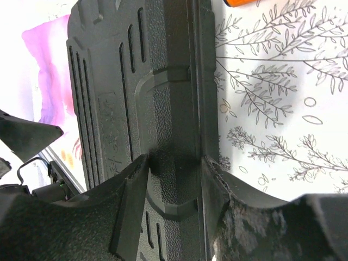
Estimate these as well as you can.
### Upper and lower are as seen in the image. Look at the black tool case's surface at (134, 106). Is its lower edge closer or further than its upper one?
further

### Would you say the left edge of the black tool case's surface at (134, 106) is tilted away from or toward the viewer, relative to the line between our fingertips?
away from the viewer

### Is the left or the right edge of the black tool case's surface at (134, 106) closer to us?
the right edge

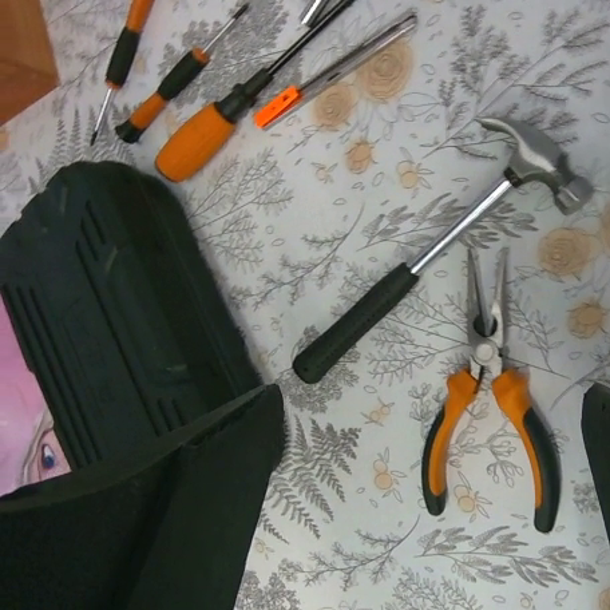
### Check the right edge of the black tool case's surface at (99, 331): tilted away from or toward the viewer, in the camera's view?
toward the viewer

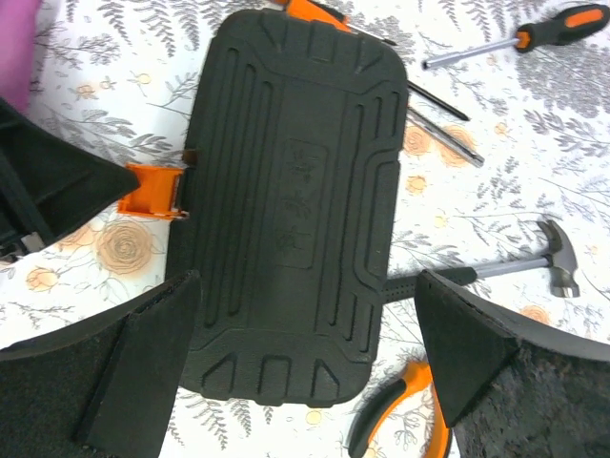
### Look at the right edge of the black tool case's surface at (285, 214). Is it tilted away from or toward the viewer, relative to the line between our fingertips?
away from the viewer

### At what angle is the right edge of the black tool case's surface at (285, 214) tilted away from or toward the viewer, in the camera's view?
away from the viewer by 9 deg

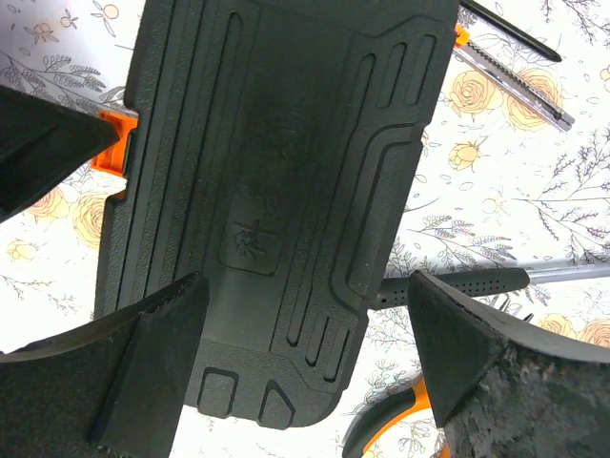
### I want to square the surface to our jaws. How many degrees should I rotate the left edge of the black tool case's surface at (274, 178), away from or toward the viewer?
turn it away from the viewer by 2 deg

